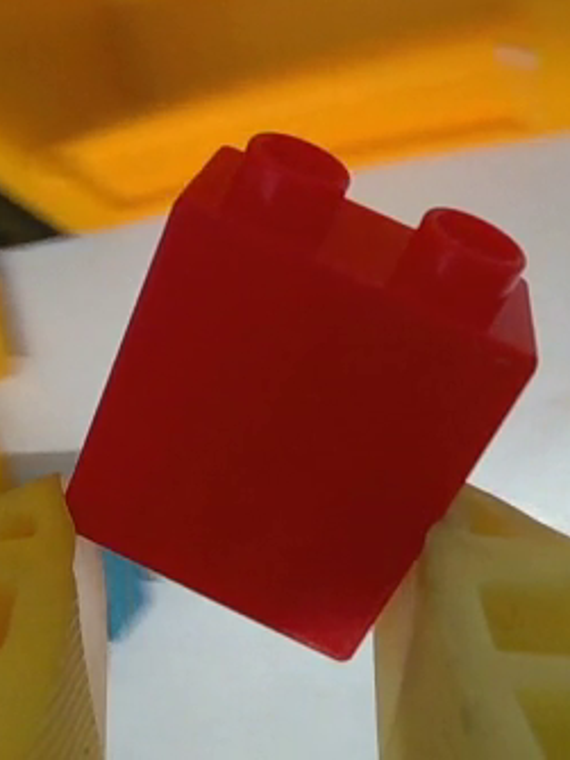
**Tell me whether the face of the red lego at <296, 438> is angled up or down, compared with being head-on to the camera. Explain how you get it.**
Normal (right, down, forward): x=-0.15, y=0.49, z=-0.86
Result: down

